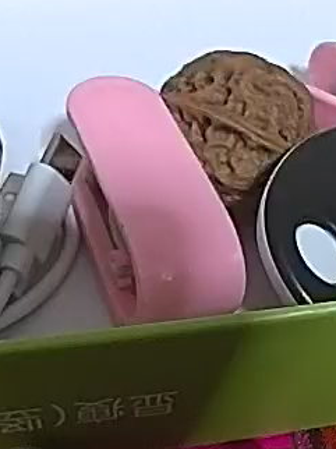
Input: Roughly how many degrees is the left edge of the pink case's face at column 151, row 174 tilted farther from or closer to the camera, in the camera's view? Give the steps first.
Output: Normal (right, down, forward): [0.09, -0.61, -0.79]
Result: 5° closer to the camera
